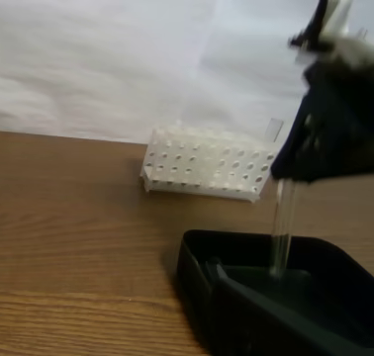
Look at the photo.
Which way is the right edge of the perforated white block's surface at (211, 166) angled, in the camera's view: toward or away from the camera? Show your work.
Normal (right, down, forward): x=0.34, y=0.49, z=-0.81
Result: Away from the camera.
